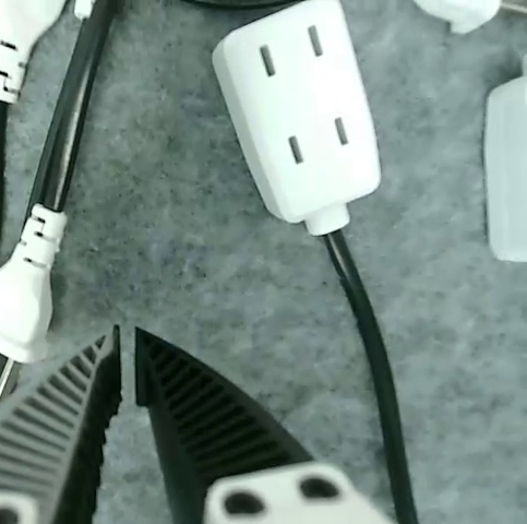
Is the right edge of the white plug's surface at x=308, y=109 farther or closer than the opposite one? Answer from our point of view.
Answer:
Farther.
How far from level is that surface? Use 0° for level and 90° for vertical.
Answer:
5 degrees.
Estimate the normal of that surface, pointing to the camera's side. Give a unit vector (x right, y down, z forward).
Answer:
x=0.15, y=0.20, z=-0.97
